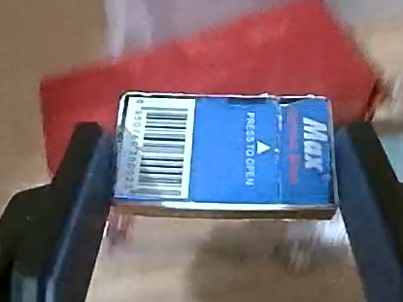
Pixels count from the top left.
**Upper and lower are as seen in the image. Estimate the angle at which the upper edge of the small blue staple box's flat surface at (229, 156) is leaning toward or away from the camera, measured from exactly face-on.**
26 deg away from the camera.

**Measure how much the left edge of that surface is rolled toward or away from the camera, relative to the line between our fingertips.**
3 deg away from the camera.

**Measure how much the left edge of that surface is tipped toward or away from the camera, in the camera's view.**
2 deg away from the camera.

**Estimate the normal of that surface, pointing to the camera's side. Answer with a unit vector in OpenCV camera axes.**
[-0.07, -0.45, -0.89]

